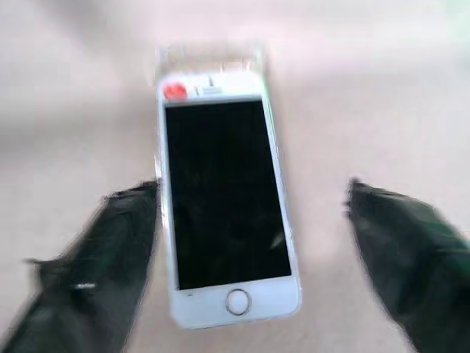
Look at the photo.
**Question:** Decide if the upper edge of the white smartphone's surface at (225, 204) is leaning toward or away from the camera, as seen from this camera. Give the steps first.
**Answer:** Normal (right, down, forward): [0.14, -0.28, -0.95]
Result: away

